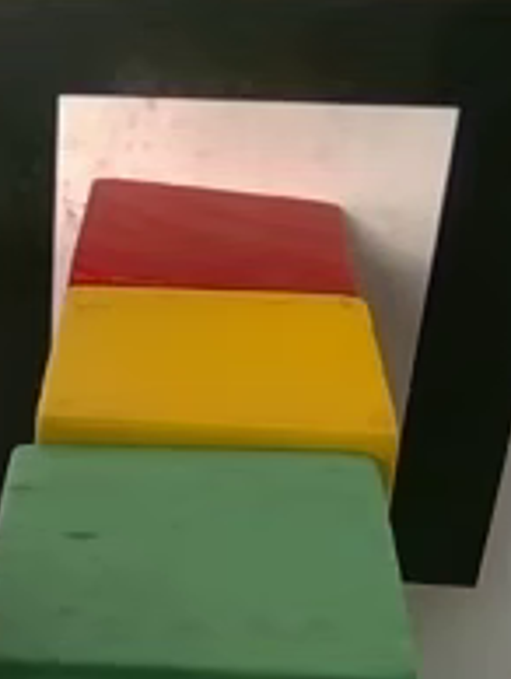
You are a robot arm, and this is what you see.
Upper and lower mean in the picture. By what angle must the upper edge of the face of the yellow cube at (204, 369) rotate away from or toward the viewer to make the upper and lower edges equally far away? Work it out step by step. Normal (right, down, forward): x=0.07, y=-0.92, z=-0.39
Result: turn it toward the viewer by 65 degrees
